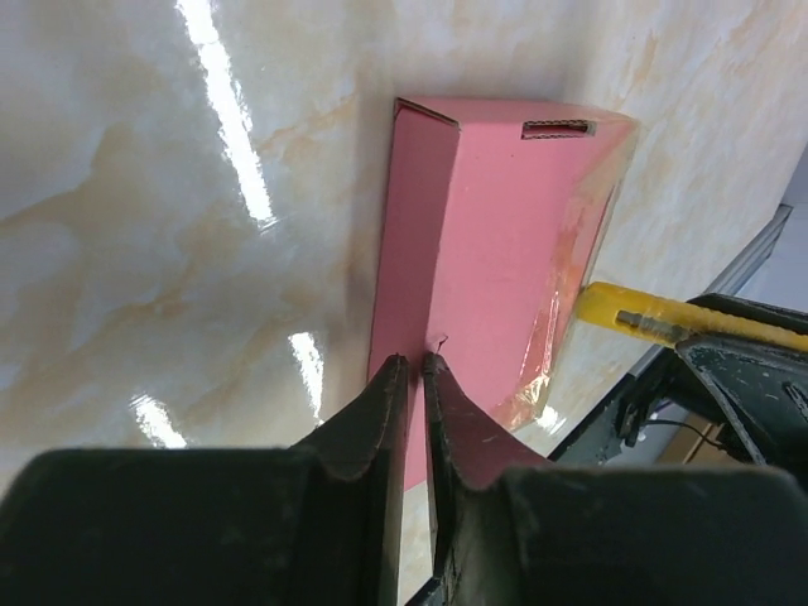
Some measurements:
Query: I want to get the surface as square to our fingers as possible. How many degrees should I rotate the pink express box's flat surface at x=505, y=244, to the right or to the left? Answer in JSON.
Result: {"turn": "left", "degrees": 41}
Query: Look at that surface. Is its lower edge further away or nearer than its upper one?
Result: further away
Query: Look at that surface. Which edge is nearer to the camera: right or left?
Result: the left edge
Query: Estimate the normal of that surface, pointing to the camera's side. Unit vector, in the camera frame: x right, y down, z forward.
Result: (0.63, 0.45, -0.64)
